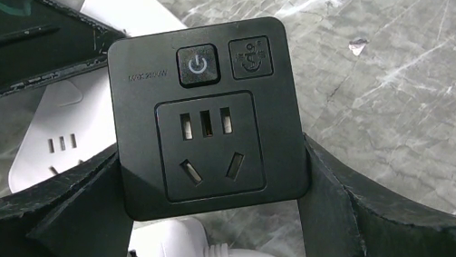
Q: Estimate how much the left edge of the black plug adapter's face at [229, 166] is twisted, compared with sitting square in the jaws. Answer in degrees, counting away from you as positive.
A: -1
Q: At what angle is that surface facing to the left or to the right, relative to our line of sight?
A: to the right by 1°
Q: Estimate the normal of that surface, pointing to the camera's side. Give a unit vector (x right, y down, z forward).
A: x=0.01, y=-0.01, z=-1.00
